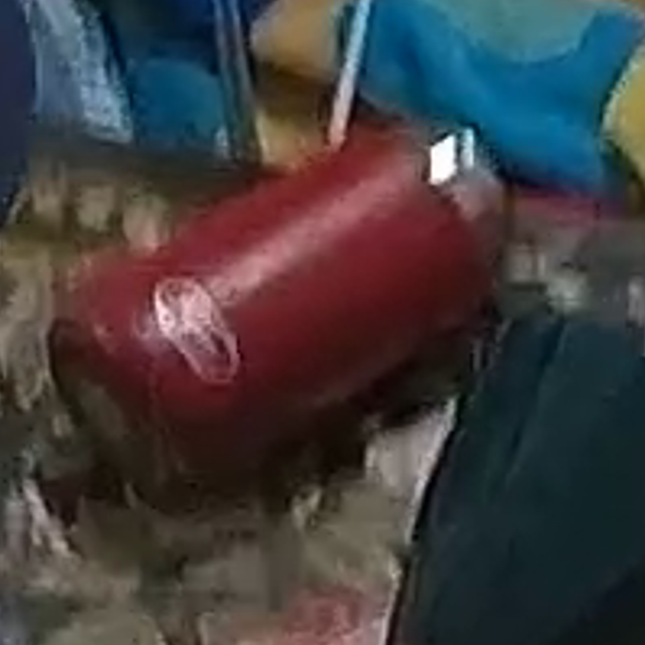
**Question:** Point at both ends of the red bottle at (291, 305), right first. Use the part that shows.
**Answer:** (503, 181) and (78, 424)

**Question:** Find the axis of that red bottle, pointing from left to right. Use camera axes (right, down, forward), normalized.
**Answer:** [0.75, -0.47, 0.46]

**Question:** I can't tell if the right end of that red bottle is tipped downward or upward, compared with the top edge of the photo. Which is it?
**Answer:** Upward.

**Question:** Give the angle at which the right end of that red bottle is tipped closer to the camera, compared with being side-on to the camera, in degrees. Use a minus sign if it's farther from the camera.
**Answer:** -27

